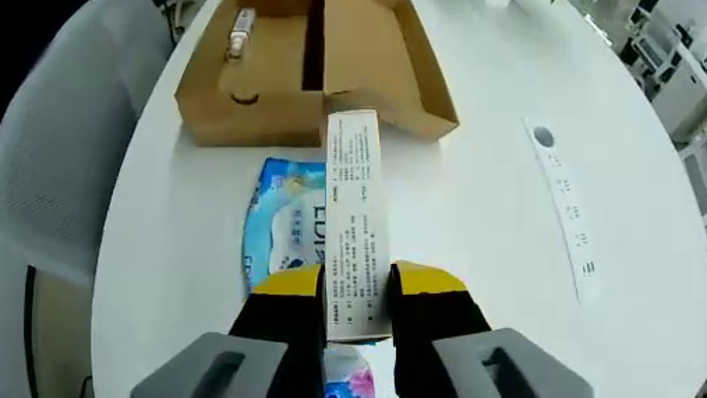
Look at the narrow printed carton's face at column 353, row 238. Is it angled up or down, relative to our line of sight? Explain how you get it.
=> Normal (right, down, forward): (-0.05, -0.44, -0.90)
Result: Up
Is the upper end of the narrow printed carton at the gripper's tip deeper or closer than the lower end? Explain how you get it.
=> Ends: upper column 354, row 109; lower column 354, row 344
Axis, lower to upper (right, down, forward): (0.00, -0.90, 0.44)
Result: Deeper
